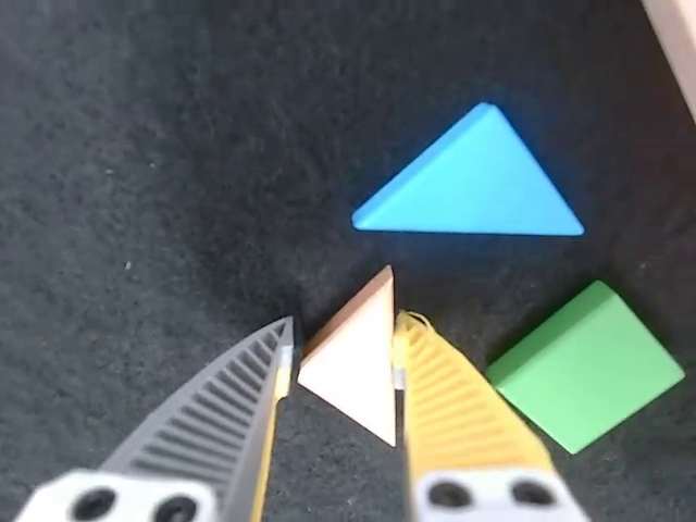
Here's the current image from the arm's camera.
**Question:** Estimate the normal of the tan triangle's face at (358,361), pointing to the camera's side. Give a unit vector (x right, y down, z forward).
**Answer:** (0.16, 0.40, -0.90)

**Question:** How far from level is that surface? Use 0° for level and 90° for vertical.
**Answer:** 3 deg

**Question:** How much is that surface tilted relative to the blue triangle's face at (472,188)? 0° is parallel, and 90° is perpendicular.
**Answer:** 7 deg

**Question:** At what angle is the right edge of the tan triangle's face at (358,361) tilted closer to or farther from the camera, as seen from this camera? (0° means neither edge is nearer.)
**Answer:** 12 deg farther

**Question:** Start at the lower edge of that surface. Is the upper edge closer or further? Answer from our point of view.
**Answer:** Closer

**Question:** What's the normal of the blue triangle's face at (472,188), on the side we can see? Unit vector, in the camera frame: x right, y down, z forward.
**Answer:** (0.11, 0.51, -0.85)

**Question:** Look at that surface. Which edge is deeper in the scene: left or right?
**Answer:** Right

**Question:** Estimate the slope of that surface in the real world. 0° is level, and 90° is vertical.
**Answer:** 5 deg

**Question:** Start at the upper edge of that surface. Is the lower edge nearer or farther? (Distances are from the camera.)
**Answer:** Farther

